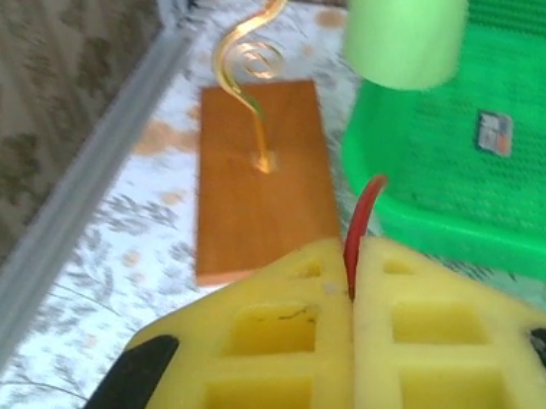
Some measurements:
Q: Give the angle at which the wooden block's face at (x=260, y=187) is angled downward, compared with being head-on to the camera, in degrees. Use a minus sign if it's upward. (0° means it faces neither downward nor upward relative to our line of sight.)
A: -35
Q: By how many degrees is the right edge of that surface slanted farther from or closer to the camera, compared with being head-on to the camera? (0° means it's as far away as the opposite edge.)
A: 4 degrees closer
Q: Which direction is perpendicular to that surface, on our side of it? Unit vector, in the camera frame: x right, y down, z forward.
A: [-0.05, -0.55, -0.83]
